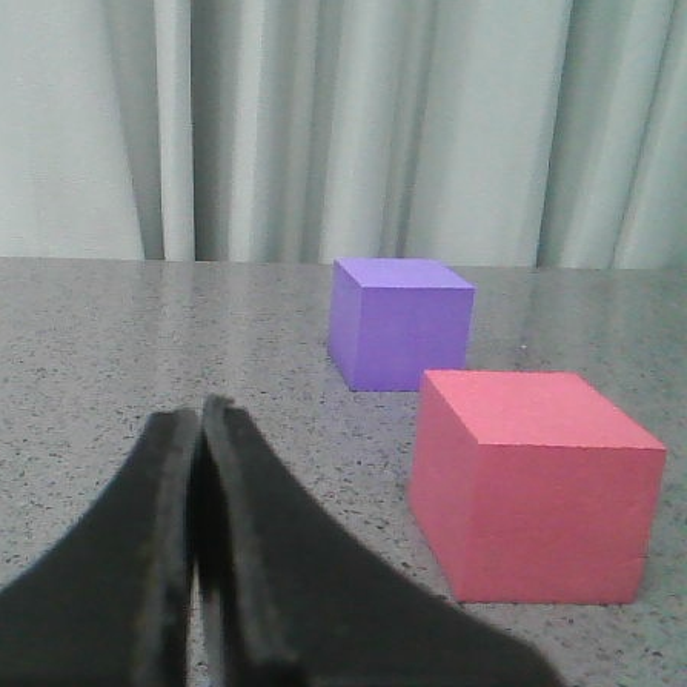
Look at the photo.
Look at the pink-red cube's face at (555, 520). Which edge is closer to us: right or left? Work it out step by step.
Normal (right, down, forward): [0.14, 0.36, -0.92]
Result: left
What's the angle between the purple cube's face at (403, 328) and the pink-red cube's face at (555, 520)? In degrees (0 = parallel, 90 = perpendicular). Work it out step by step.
Normal (right, down, forward): [0.23, 0.36, -0.90]
Other normal: [0.14, 0.36, -0.92]
Result: 5 deg
